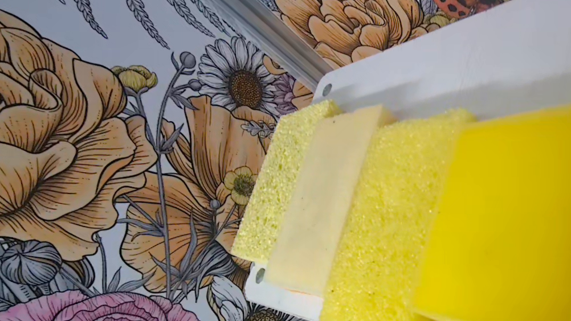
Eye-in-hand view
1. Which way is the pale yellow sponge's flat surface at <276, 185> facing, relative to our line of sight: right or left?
left
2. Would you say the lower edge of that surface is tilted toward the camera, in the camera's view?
yes
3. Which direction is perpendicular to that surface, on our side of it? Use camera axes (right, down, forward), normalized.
(-0.80, -0.46, -0.39)
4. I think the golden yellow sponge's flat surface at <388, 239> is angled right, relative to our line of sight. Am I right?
no
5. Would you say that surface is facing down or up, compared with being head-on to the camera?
up
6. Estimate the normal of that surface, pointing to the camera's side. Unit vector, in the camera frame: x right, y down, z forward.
(-0.79, -0.47, -0.40)
